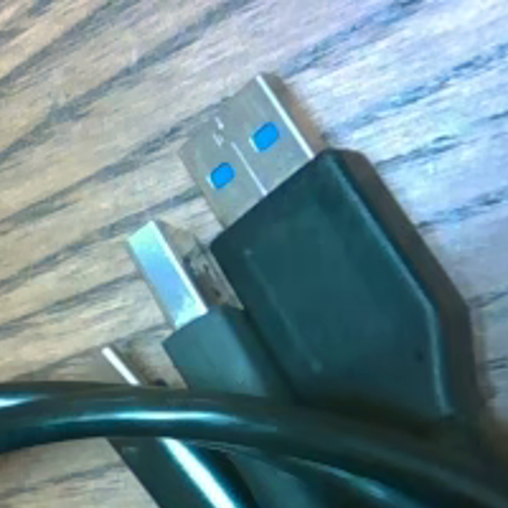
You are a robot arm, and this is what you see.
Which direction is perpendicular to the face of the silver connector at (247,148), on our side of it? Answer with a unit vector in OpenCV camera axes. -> [-0.27, -0.14, -0.95]
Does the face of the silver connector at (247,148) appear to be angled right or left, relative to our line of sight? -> left
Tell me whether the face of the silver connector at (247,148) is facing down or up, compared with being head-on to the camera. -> up
